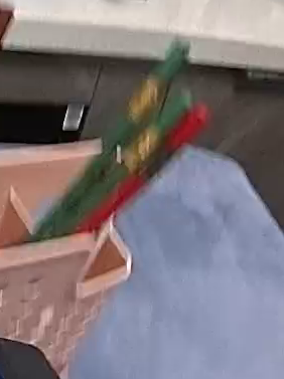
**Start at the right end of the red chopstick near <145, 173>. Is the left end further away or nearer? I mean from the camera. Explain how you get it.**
Ends: left <79, 235>; right <207, 108>
Axis, right to left (right, down, forward): (-0.72, 0.64, 0.27)
Result: further away

